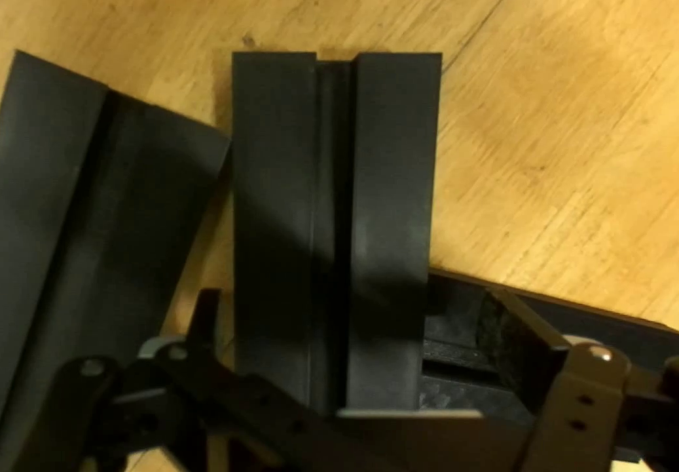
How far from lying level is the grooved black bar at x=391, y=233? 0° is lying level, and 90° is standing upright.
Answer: 2°
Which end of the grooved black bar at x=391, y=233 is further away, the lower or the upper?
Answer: lower
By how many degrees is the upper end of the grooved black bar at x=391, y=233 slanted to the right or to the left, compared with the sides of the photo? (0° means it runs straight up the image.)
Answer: right by 3°
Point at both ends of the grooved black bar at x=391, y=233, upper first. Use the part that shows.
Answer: x=399, y=52 and x=383, y=412
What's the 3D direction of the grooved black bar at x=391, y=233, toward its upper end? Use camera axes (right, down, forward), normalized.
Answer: x=0.02, y=-0.98, z=-0.21
